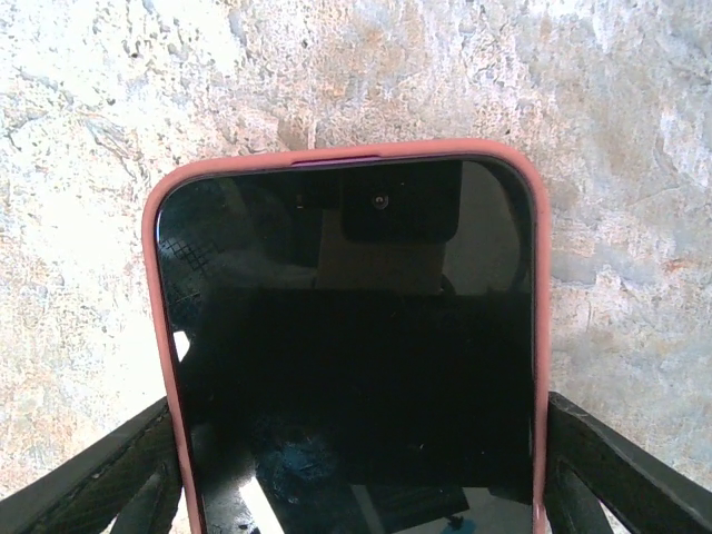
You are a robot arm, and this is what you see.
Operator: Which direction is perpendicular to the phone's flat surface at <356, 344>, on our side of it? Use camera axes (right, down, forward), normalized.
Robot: [-0.03, 0.17, -0.99]
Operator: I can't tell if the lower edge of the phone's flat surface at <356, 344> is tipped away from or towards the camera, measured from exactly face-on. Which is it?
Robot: Away.
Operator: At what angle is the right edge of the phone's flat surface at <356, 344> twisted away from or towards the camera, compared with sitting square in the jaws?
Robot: Towards by 1 degree.
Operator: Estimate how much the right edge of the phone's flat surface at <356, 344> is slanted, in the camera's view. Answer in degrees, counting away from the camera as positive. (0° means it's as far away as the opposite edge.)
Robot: -2
